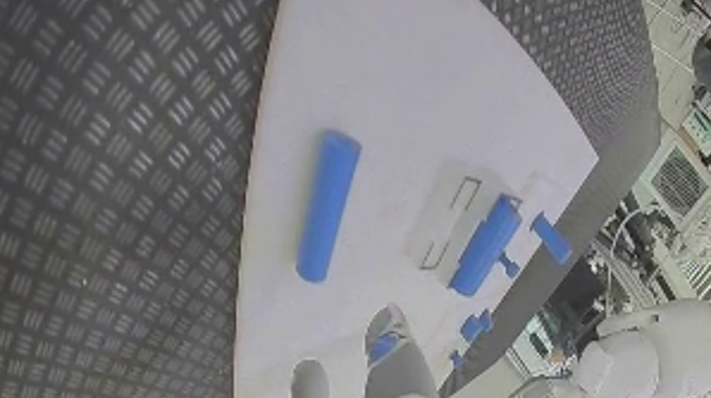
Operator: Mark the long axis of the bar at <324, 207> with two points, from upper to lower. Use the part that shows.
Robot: <343, 133> and <307, 281>
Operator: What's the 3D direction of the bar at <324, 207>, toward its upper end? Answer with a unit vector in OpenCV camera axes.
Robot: x=0.31, y=-0.88, z=-0.36
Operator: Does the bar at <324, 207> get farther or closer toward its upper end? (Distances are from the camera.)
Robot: Closer
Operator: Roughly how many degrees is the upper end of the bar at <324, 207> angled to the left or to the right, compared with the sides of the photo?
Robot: 14 deg to the right
